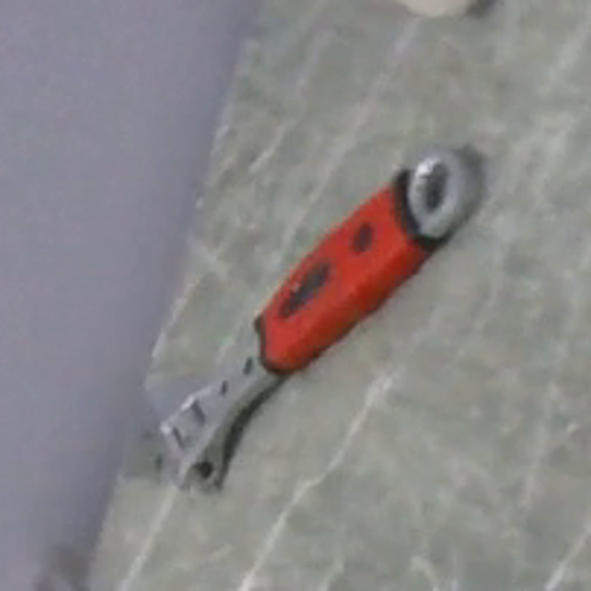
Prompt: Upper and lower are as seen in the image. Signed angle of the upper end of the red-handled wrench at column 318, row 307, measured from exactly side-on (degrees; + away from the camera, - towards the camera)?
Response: -44

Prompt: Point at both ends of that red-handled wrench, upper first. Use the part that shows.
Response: column 471, row 155 and column 156, row 470

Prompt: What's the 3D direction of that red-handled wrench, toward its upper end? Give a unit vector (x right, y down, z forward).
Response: x=0.48, y=-0.55, z=-0.69

